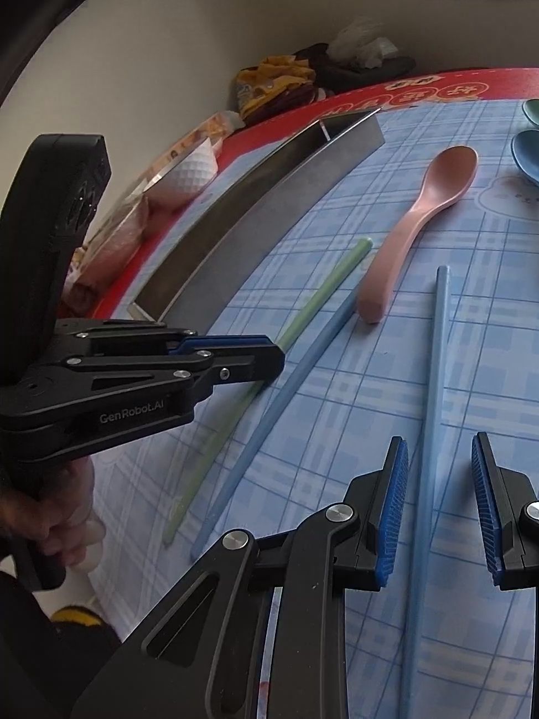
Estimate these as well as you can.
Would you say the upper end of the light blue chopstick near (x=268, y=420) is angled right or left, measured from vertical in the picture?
Right
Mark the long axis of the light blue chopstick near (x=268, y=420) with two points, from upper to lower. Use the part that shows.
(x=363, y=288) and (x=191, y=559)
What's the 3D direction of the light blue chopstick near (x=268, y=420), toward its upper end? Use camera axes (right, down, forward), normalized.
(0.59, -0.81, 0.03)
